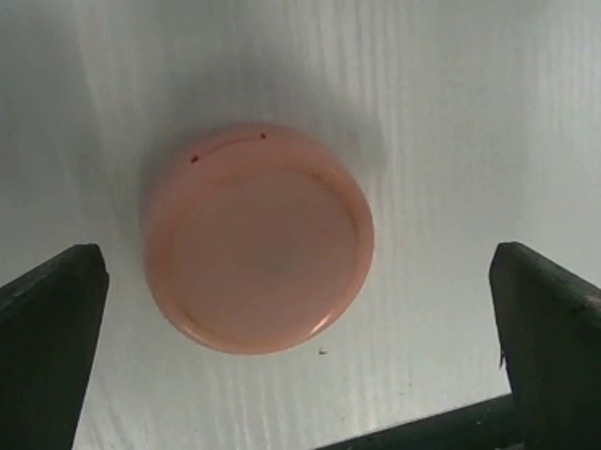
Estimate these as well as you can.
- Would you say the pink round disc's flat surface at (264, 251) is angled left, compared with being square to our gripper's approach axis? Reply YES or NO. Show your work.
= Normal (right, down, forward): x=0.26, y=0.35, z=-0.90
Fingers: x=0.00, y=-0.82, z=0.58
Result: NO
